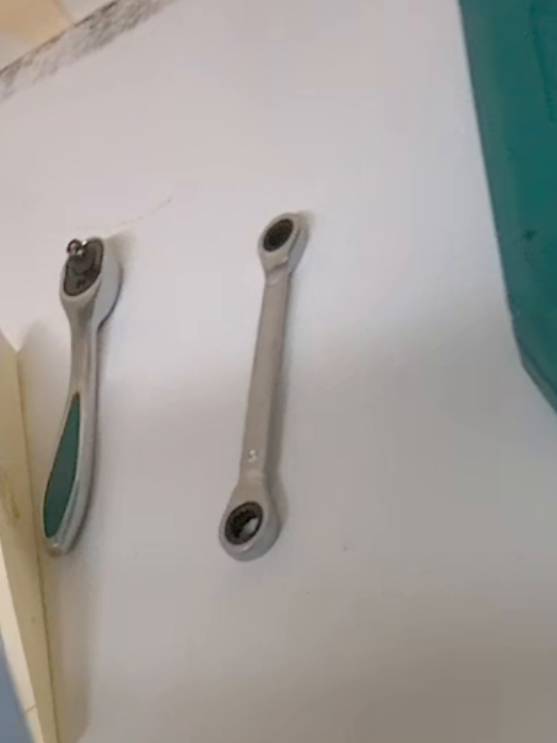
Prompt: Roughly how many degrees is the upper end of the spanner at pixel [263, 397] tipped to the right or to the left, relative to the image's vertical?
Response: 6° to the right

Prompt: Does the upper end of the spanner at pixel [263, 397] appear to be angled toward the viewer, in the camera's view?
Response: no

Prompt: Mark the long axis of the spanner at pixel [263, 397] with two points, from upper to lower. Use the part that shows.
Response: [284, 213] and [246, 561]

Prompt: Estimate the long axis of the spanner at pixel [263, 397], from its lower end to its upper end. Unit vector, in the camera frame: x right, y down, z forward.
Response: (0.06, -0.78, 0.63)

